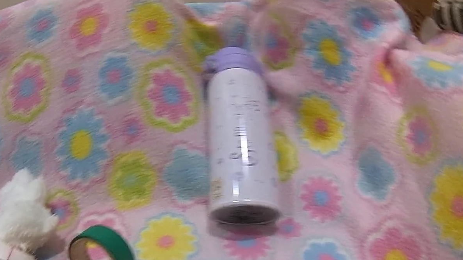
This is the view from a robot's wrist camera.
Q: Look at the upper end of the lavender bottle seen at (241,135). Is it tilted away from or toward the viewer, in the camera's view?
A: away
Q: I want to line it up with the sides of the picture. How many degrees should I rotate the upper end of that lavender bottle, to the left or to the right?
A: turn it 7 deg right
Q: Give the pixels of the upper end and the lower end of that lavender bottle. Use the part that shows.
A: (227,47) and (249,226)
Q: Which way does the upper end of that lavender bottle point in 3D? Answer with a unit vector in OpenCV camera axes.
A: (-0.07, -0.81, 0.58)
